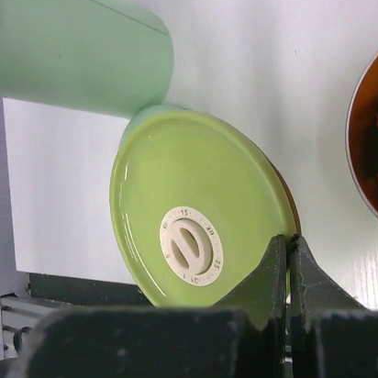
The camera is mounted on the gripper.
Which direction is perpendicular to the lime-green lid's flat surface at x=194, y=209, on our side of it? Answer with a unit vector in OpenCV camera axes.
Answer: (-0.68, 0.23, -0.69)
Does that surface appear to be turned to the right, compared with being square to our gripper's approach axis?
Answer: Nope
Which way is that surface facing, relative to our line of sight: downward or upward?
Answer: Down
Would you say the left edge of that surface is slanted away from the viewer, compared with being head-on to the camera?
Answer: Yep
